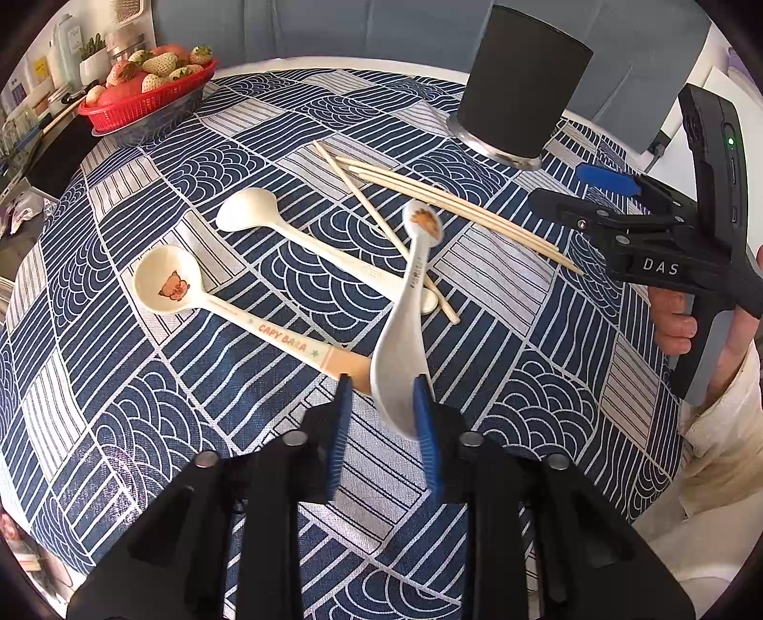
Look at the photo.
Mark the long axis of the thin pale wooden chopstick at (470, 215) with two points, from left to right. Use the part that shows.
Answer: (351, 171) and (582, 273)
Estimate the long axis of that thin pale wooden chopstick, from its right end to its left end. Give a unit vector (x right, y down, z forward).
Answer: (-0.93, -0.37, 0.03)
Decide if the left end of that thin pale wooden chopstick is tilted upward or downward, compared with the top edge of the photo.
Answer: Up.
